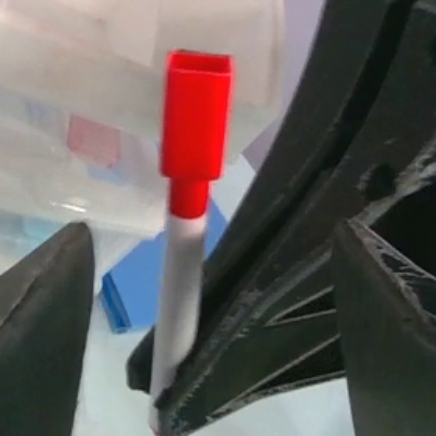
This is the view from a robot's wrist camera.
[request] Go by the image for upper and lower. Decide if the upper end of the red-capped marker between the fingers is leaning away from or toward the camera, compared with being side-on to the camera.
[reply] Toward
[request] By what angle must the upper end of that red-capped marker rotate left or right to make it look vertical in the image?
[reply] Turn it left by 5°
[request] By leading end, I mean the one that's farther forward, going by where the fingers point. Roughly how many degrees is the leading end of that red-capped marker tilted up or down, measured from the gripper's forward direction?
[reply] Up by 69°
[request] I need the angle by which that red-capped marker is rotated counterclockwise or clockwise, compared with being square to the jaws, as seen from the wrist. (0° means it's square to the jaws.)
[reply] Clockwise by 6°
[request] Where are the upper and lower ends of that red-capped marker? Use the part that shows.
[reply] 200,53 and 171,402
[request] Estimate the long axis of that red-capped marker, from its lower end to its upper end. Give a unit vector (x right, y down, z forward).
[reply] (0.09, -0.81, -0.57)
